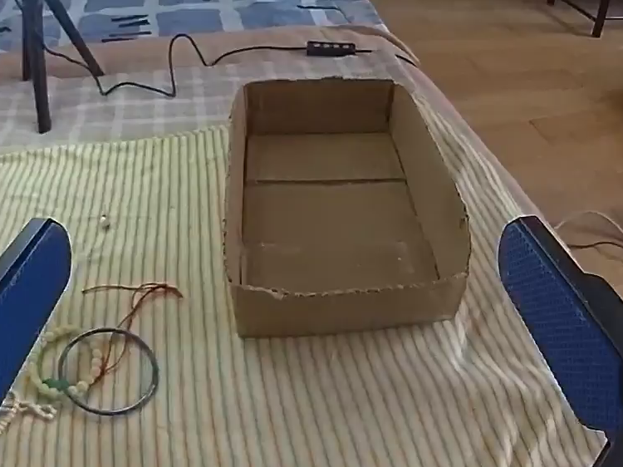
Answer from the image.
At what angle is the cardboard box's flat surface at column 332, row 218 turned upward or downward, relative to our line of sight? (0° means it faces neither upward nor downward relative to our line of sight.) Upward by 45°.
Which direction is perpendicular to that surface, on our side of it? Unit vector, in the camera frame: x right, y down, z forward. [0.03, -0.69, -0.73]
